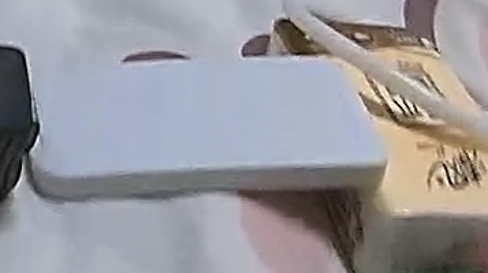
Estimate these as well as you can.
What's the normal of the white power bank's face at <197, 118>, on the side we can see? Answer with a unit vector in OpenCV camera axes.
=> (0.13, -0.75, -0.65)
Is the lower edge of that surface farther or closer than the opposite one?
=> closer
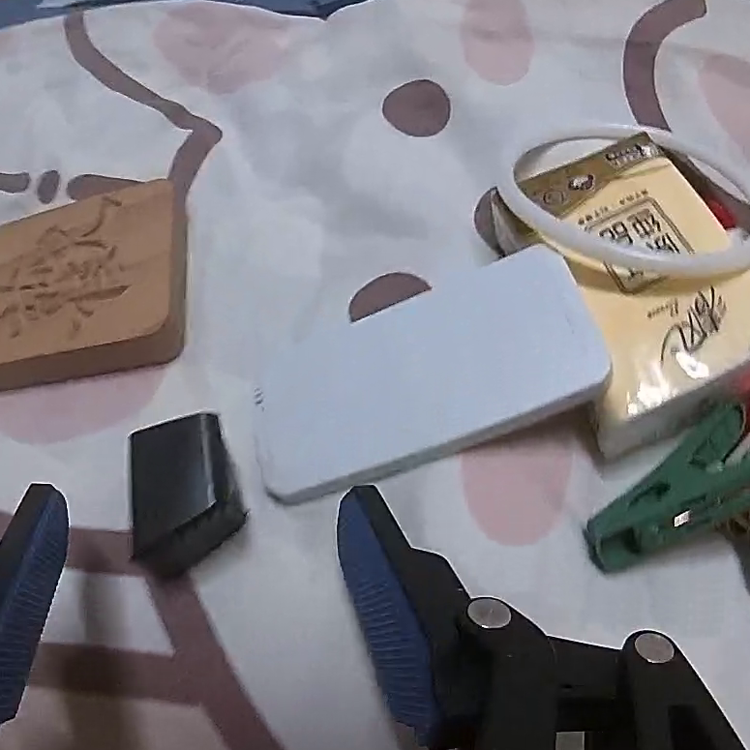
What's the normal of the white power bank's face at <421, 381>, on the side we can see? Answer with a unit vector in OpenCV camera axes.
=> (-0.34, -0.40, -0.85)
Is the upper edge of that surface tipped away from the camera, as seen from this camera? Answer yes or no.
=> yes
